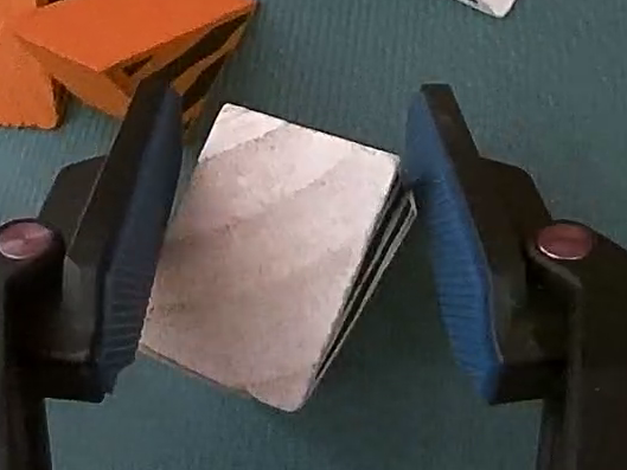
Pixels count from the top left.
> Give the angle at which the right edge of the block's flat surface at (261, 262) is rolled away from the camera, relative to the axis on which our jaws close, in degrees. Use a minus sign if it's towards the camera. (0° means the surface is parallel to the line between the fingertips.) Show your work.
Normal (right, down, forward): [-0.21, -0.18, -0.96]
Line between the fingertips: [1.00, -0.01, 0.03]
Result: -14
